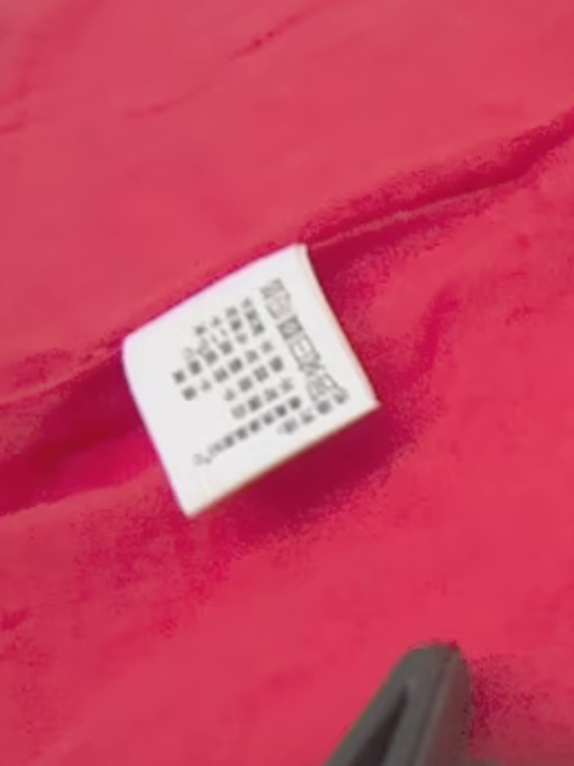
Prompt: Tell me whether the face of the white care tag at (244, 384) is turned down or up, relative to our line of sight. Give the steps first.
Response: Normal (right, down, forward): [-0.50, -0.42, -0.76]
Result: Up

